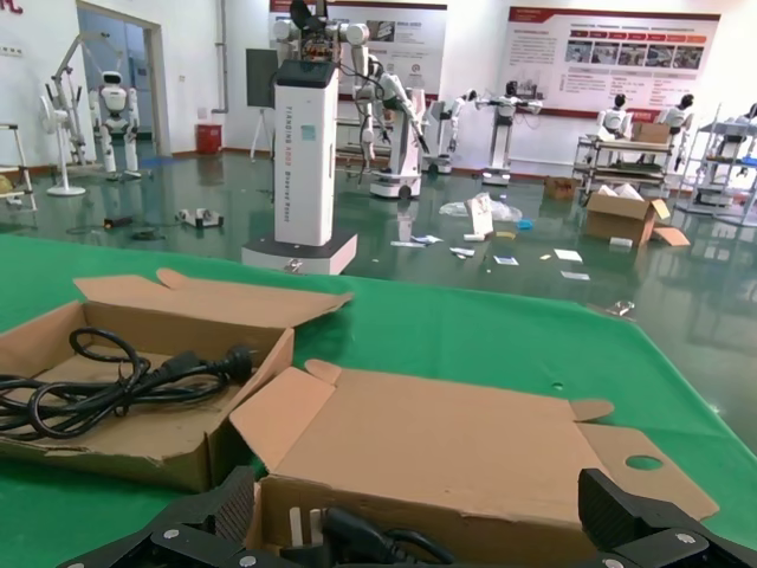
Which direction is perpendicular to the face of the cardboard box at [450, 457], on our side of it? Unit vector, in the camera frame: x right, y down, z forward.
x=0.09, y=-0.99, z=-0.13

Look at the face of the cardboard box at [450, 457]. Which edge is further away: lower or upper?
the upper edge

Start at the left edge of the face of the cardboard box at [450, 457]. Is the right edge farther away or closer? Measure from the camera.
farther away

